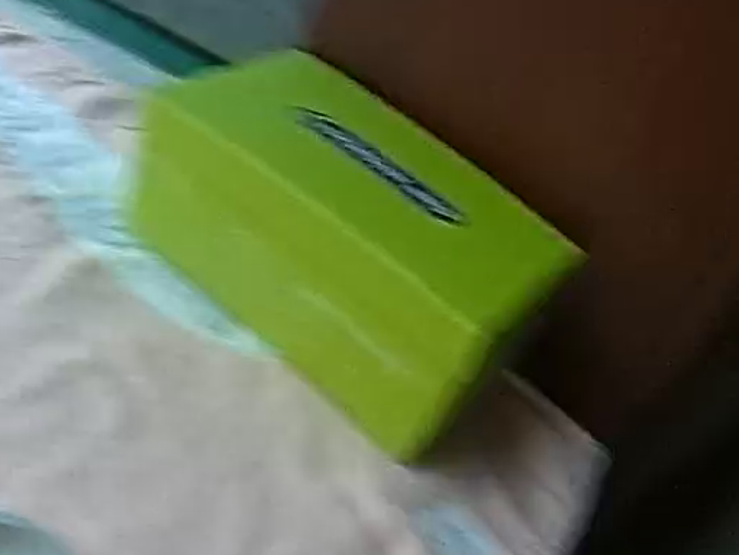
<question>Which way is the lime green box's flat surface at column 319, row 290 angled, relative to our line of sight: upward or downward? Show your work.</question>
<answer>Normal (right, down, forward): [-0.51, 0.30, -0.81]
Result: downward</answer>
